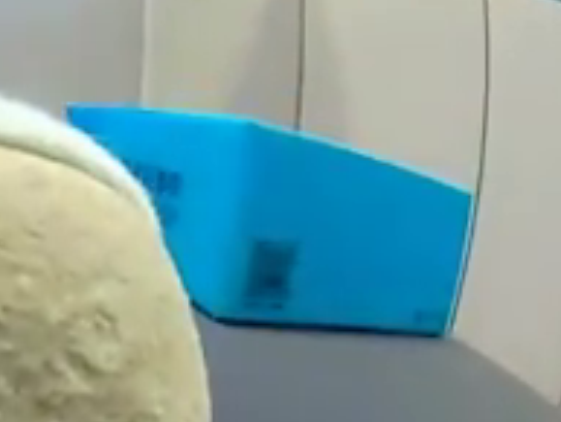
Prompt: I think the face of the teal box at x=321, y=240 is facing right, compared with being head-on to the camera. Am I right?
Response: Yes

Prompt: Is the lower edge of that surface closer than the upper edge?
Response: No

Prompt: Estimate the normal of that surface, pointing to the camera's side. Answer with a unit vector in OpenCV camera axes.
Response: x=0.62, y=0.19, z=-0.76

